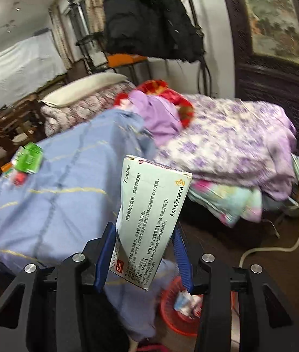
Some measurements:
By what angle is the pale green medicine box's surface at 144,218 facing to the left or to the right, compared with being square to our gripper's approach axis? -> Left by 15°.
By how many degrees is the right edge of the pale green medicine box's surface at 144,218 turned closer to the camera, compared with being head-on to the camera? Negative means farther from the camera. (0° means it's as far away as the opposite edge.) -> 16
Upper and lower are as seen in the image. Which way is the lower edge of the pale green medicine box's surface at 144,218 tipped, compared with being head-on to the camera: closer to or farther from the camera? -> Farther.
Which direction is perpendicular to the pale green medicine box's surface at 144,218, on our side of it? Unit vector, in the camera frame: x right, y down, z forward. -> [-0.22, 0.13, -0.97]
